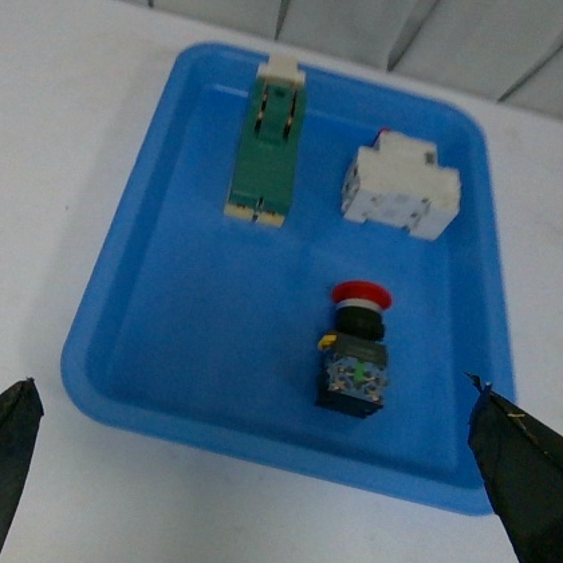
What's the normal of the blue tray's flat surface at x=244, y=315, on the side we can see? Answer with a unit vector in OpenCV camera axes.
x=0.25, y=-0.50, z=-0.83
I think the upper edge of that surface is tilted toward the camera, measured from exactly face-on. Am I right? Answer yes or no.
no
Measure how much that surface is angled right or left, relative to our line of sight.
right by 13 degrees
